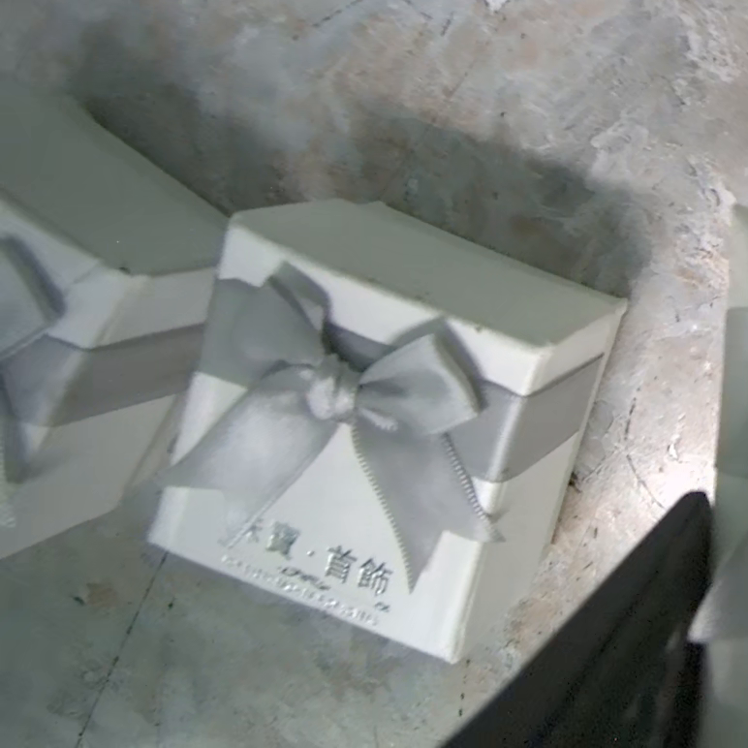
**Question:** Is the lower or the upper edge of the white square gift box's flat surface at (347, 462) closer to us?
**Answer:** Upper.

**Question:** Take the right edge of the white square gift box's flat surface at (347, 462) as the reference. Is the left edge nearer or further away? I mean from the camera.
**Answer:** Further away.

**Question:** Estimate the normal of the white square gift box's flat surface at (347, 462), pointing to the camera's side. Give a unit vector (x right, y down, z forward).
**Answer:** (-0.65, 0.34, -0.68)

